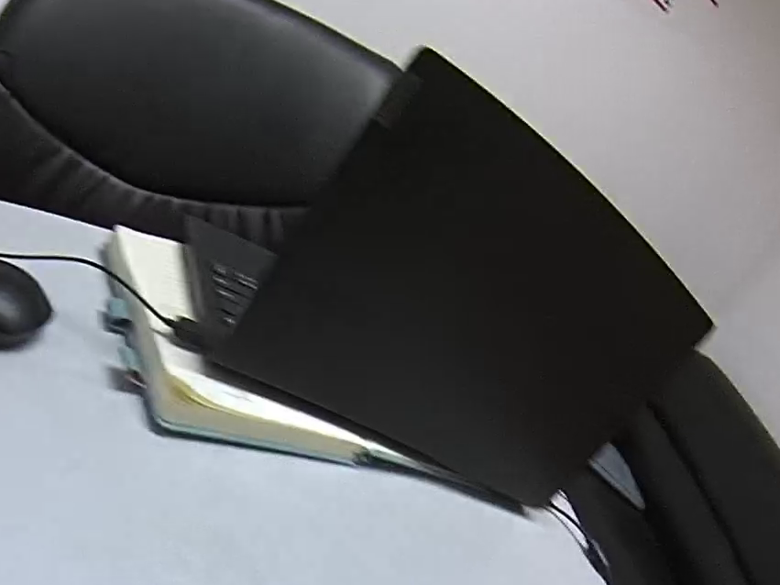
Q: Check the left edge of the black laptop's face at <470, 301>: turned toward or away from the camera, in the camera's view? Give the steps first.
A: Normal (right, down, forward): x=0.31, y=0.48, z=-0.82
Result: Toward the camera.
